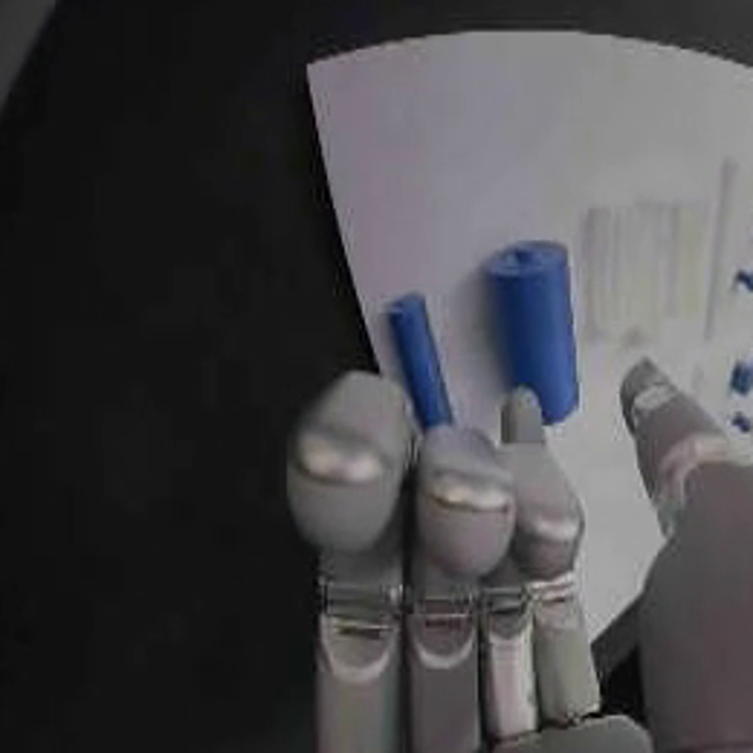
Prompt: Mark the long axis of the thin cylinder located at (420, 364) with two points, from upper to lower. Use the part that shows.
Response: (402, 297) and (440, 429)

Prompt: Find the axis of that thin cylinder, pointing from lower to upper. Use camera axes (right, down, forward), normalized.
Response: [-0.38, -0.86, -0.33]

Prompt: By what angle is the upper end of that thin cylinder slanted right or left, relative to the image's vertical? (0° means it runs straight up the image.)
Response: Left by 16 degrees

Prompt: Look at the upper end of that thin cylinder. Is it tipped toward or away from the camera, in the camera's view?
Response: Toward

